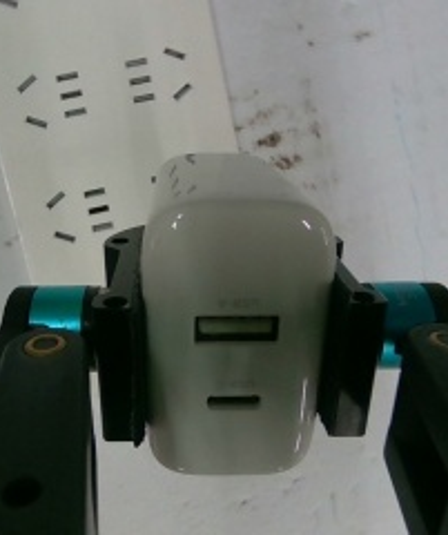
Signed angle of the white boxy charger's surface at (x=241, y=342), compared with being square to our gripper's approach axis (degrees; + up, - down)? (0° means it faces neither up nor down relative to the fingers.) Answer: 0
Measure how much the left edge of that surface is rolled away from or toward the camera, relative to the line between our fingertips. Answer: 1 degree toward.
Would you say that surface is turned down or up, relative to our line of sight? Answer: Down.
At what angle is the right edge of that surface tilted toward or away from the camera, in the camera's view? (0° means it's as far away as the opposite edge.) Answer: 10 degrees away.
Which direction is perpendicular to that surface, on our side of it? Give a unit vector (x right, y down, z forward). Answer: [0.12, 0.31, -0.94]
